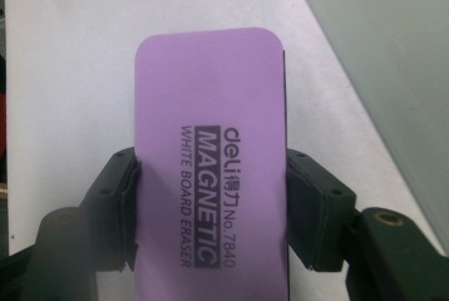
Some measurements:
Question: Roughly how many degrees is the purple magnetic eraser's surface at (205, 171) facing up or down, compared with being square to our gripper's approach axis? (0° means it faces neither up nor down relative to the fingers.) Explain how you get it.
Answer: Normal (right, down, forward): x=0.01, y=-0.05, z=-1.00
Fingers: x=-0.15, y=-0.30, z=0.94
Result: 20 degrees up

